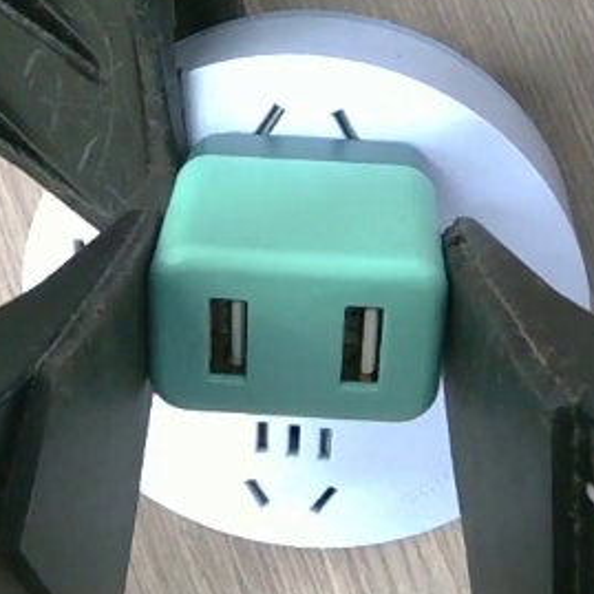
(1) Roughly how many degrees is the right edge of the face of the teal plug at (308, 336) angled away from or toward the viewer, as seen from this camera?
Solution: toward by 3°
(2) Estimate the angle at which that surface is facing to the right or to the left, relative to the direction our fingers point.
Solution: left by 3°
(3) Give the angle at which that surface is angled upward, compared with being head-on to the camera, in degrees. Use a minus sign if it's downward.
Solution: -30
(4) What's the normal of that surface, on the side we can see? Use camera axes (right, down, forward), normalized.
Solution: x=-0.05, y=0.47, z=-0.88
